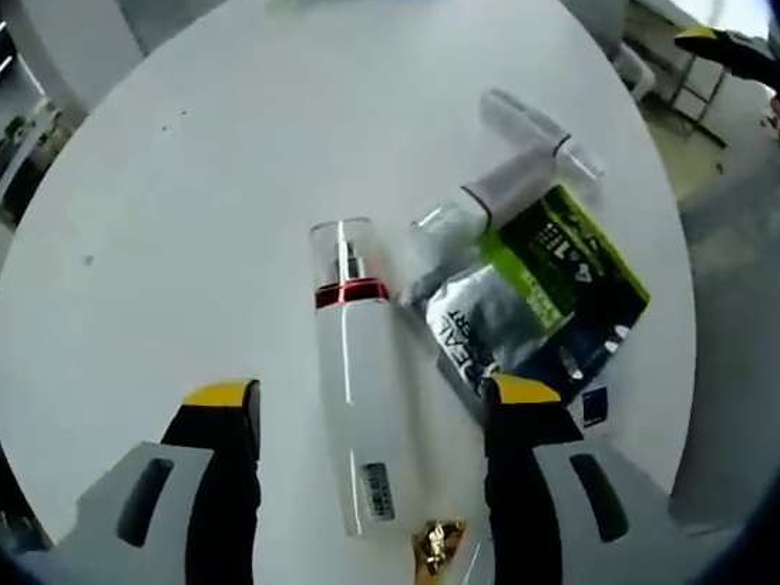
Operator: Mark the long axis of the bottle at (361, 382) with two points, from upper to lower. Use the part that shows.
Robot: (337, 221) and (388, 538)
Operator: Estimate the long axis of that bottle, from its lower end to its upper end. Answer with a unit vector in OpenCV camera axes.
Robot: [-0.18, -0.94, 0.29]
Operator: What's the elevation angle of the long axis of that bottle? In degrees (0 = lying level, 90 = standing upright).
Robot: 3 degrees.
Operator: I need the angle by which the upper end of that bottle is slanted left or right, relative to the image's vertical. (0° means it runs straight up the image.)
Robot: 9 degrees left.
